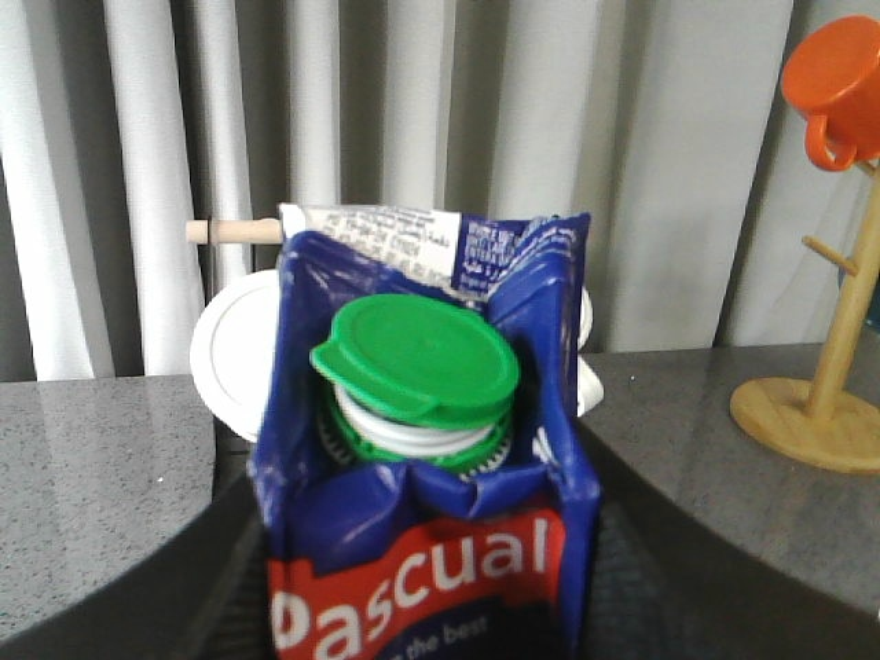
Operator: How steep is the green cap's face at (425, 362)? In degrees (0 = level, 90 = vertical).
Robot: 12°
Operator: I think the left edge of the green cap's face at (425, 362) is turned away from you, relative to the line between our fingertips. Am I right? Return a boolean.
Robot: false
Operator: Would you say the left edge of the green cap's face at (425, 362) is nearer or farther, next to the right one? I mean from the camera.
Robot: nearer
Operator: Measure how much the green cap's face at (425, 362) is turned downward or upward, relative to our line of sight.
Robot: 53° up
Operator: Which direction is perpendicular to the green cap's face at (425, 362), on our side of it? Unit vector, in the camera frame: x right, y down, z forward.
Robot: [0.21, -0.81, -0.55]
